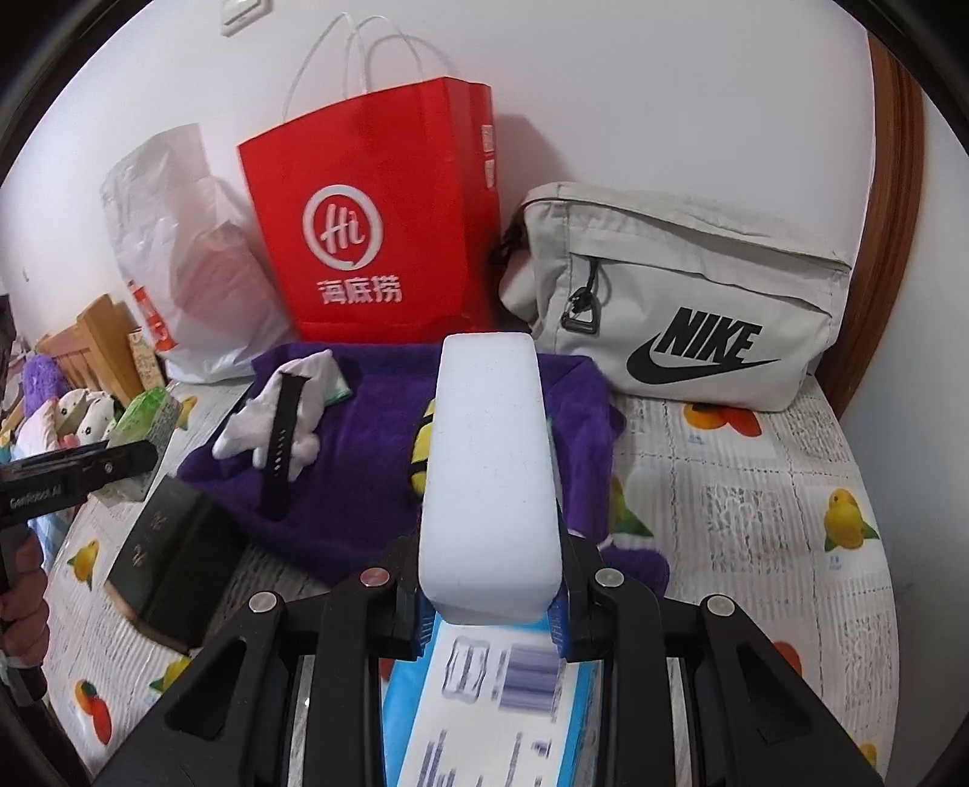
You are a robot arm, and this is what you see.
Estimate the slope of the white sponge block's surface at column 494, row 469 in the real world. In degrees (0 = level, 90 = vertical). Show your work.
Normal (right, down, forward): [-0.06, -0.69, -0.72]
Up: [-0.07, -0.75, -0.66]
Result: 5 degrees
